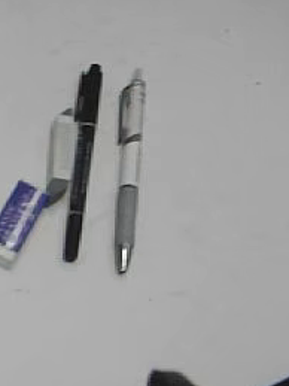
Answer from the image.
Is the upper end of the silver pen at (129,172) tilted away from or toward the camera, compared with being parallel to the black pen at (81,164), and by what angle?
0 degrees
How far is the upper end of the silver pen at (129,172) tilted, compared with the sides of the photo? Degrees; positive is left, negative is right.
-3
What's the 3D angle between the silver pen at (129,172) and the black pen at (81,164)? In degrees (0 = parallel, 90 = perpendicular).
1 degree
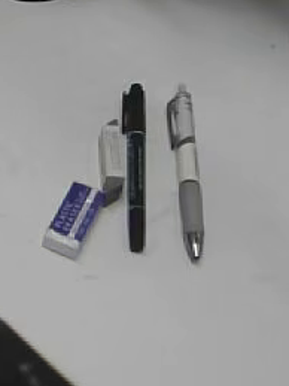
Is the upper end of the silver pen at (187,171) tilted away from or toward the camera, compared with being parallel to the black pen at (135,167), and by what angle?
away by 2 degrees
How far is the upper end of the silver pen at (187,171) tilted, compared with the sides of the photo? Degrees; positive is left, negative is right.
6
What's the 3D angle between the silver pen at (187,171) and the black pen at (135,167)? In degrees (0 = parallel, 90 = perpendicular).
3 degrees
